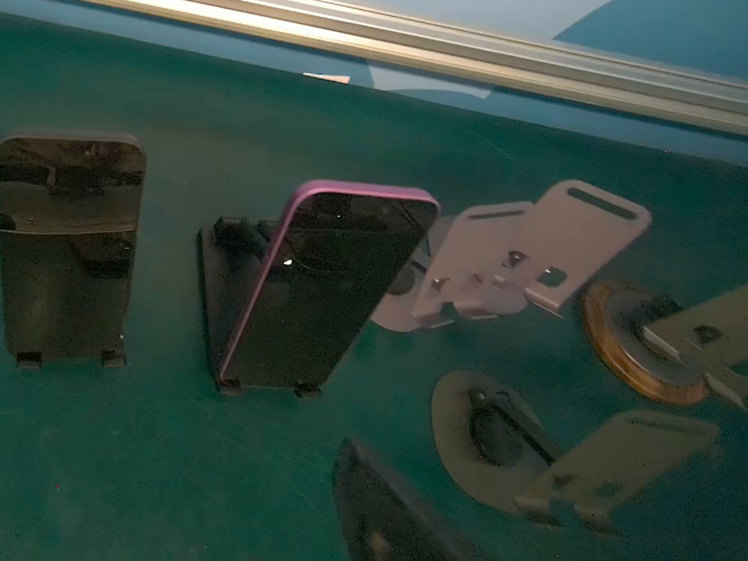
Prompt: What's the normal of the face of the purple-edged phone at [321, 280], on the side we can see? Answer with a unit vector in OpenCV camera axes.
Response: (0.35, 0.72, -0.61)

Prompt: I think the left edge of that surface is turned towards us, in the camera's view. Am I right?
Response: yep

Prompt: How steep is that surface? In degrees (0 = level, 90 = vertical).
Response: 68°

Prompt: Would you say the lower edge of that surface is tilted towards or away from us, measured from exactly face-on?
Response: away

